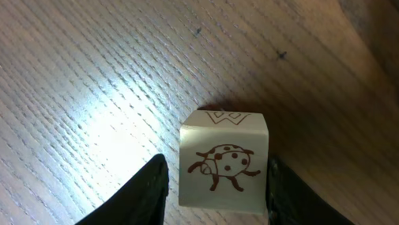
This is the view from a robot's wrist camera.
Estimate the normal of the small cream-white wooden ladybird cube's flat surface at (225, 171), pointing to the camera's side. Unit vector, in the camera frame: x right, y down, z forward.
[-0.14, 0.13, -0.98]
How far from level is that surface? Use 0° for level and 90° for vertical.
5°
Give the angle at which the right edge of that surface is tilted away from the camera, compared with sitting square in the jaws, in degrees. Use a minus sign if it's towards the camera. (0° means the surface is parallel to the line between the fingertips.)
-5
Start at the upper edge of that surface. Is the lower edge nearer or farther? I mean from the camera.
farther
